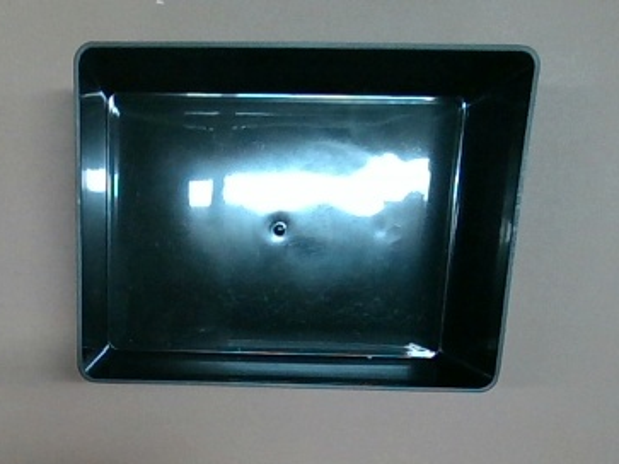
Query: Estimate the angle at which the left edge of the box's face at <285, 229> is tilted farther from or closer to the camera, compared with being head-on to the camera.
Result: 7 deg closer
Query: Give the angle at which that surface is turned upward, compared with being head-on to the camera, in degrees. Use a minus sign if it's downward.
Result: 2
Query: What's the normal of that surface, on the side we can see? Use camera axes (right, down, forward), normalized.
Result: [0.15, -0.03, -0.99]
